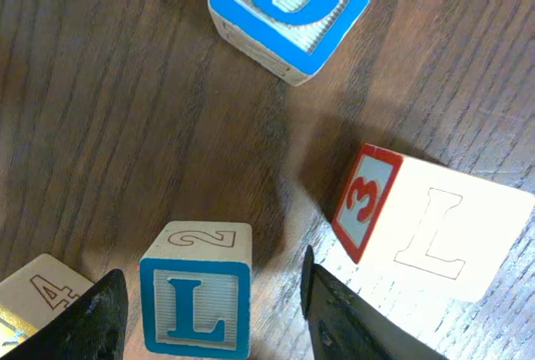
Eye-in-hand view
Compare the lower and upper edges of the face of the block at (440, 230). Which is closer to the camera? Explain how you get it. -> Normal (right, down, forward): x=0.03, y=0.20, z=-0.98
Result: Upper
